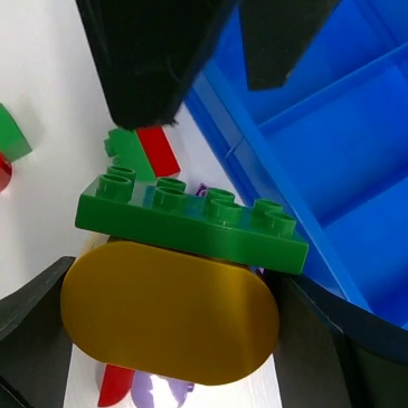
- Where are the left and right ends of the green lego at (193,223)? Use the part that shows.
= (80,196) and (308,250)
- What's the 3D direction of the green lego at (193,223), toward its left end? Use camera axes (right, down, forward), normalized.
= (-0.97, -0.23, -0.09)
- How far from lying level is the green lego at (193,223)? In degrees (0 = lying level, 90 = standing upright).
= 1 degree
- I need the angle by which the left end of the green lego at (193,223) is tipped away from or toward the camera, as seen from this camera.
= toward by 5 degrees
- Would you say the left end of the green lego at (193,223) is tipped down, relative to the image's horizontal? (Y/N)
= N
